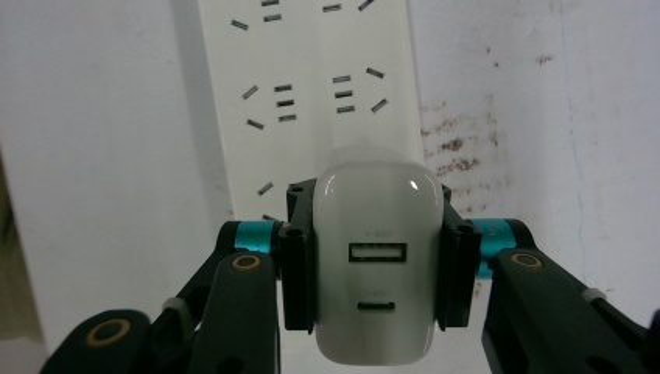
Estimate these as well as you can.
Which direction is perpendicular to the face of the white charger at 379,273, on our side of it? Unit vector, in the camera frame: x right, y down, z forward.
[-0.03, 0.22, -0.98]
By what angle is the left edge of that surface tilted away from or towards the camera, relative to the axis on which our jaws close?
2 deg away from the camera.
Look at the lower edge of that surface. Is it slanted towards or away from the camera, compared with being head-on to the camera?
Away from the camera.
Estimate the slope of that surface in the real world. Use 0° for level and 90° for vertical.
6 deg.
